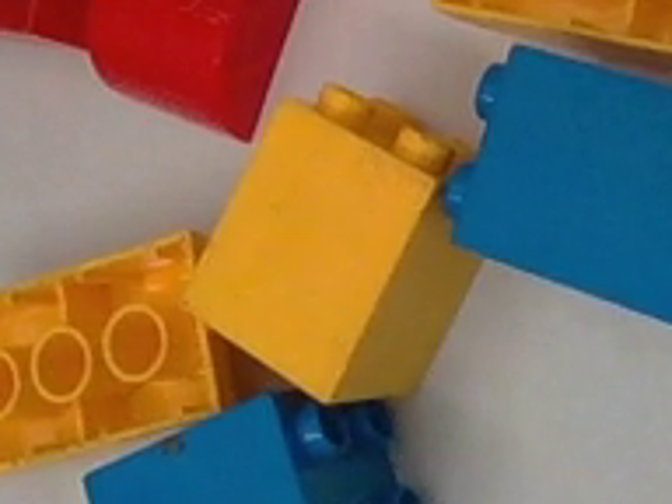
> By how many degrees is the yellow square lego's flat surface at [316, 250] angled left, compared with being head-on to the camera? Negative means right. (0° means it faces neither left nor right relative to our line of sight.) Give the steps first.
Normal (right, down, forward): (-0.48, -0.06, -0.87)
Result: 30
